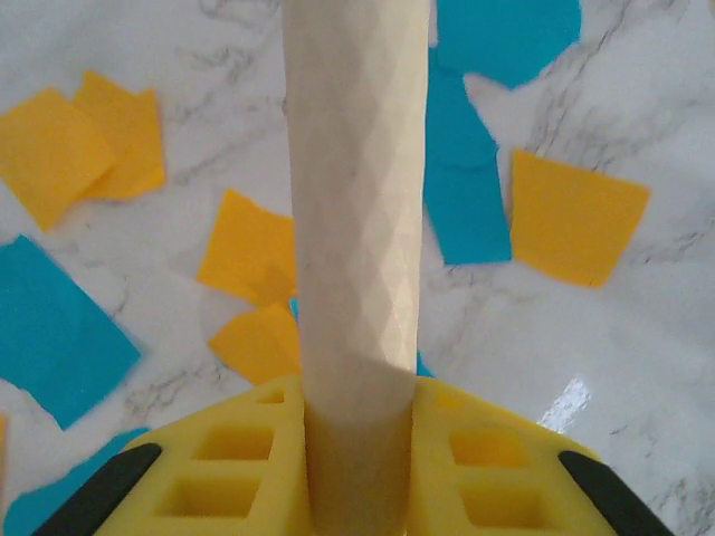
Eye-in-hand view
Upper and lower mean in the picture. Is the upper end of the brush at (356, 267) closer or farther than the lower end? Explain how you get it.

Ends: upper (356, 0); lower (356, 535)
Axis, lower to upper (right, down, forward): [0.00, -0.98, -0.22]
Result: closer

